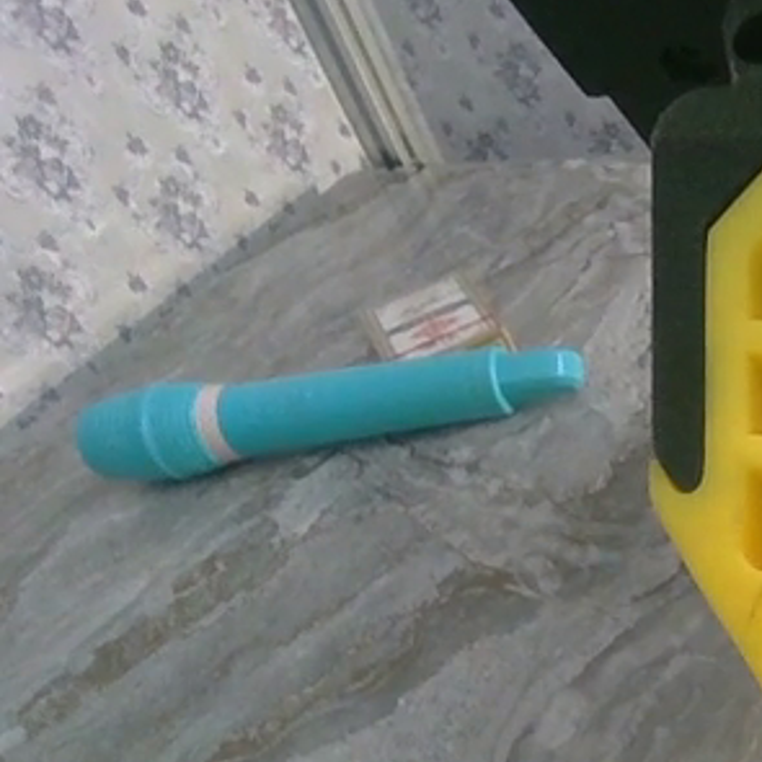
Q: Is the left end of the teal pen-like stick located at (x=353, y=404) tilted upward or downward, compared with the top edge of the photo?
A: downward
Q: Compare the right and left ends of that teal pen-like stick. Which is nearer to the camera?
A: the right end
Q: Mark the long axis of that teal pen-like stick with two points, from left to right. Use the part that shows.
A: (x=79, y=447) and (x=583, y=368)
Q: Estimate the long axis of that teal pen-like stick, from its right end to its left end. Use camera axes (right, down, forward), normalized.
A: (-0.91, 0.18, 0.38)
